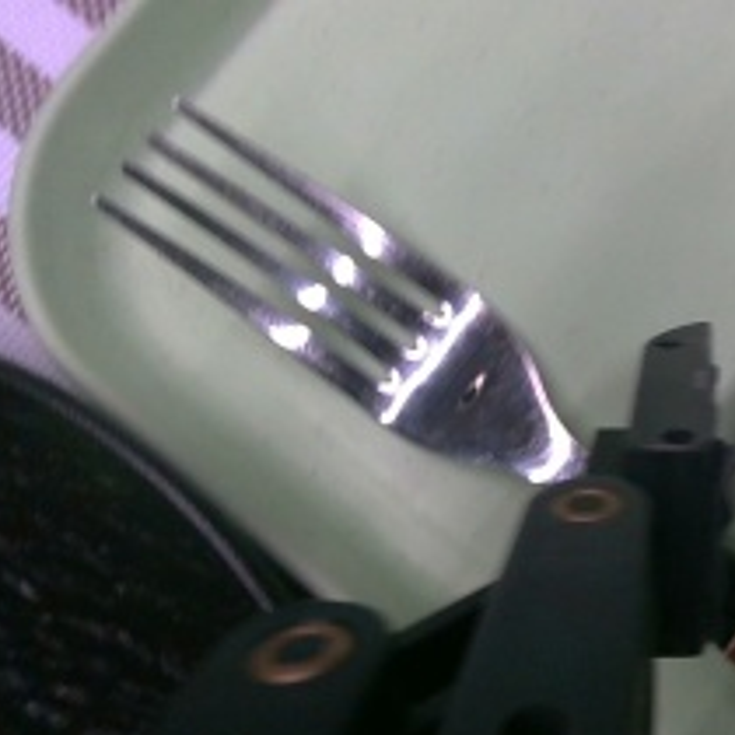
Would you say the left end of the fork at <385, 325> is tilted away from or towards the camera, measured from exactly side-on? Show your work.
Ends: left <145, 129>; right <574, 480>
Axis, right to left (right, down, forward): (-0.68, -0.60, 0.42)
Result: Away.

